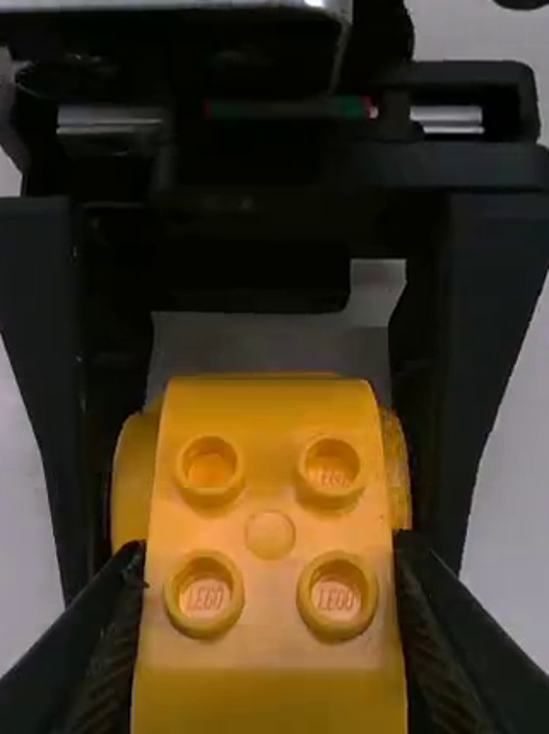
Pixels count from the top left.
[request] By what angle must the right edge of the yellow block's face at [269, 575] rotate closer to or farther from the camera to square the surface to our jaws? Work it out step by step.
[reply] Normal (right, down, forward): (-0.01, -0.49, -0.87)
Line between the fingertips: (1.00, -0.01, 0.01)
Result: Turn it farther from the camera by 1°
